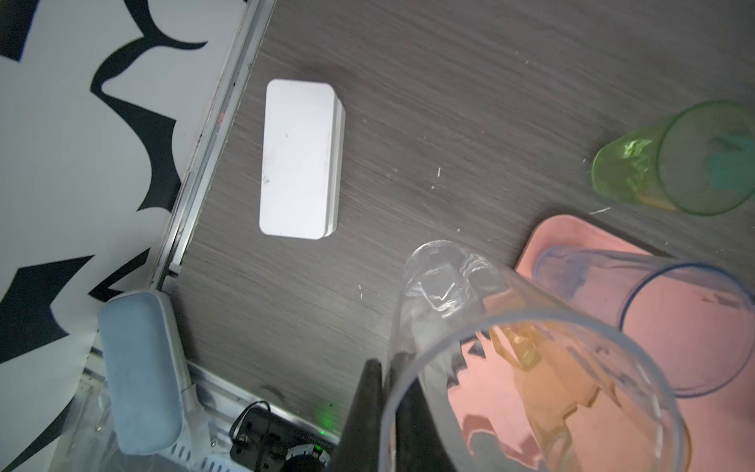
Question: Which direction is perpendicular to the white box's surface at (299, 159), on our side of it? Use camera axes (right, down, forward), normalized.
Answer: (-0.06, 0.11, -0.99)

